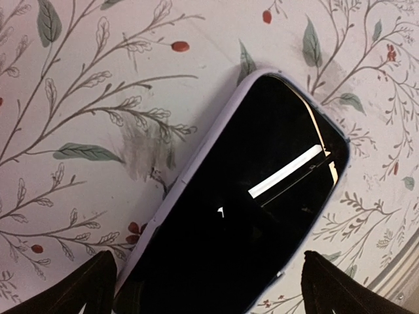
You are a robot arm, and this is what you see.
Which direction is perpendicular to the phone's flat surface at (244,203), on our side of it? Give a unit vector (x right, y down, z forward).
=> x=0.19, y=0.12, z=-0.97
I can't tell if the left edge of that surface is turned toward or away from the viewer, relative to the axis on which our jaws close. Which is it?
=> Toward the viewer.
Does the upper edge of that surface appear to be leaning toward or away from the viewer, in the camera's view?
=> Toward the viewer.
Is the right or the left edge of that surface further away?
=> The right edge.
